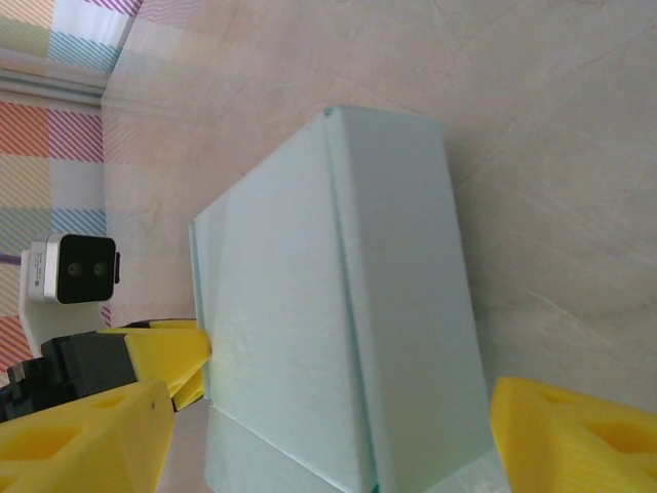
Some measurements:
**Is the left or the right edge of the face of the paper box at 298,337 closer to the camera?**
right

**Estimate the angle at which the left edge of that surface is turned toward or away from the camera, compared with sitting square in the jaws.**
57 degrees away

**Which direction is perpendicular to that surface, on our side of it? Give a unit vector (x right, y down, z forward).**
x=-0.83, y=0.03, z=-0.55

